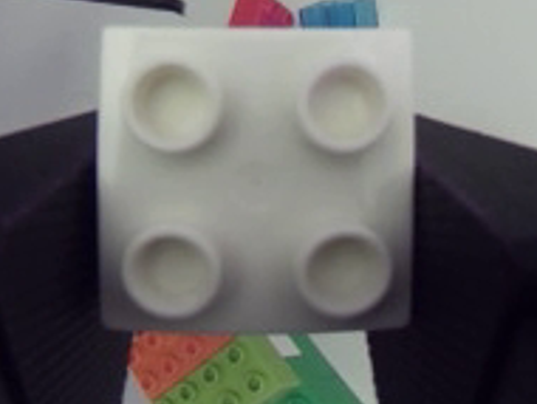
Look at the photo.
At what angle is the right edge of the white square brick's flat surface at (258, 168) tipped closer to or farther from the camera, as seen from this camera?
farther by 1°
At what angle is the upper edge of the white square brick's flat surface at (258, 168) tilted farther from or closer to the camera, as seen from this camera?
closer by 9°
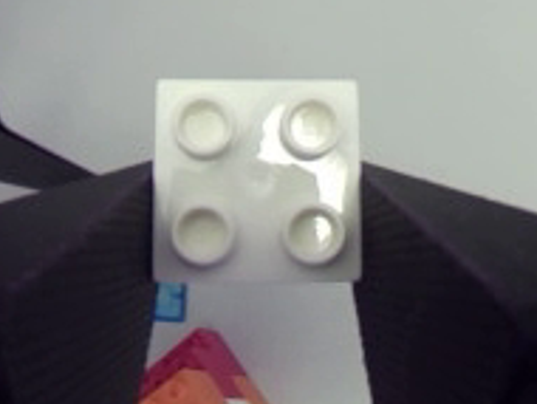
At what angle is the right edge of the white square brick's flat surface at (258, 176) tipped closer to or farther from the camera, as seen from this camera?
farther by 1°
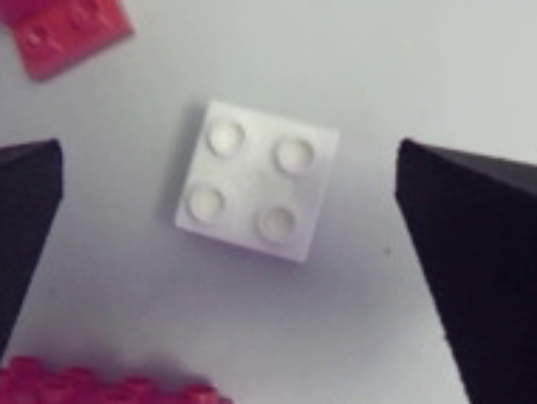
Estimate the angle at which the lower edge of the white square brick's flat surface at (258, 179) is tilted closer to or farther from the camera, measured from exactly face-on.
farther by 6°
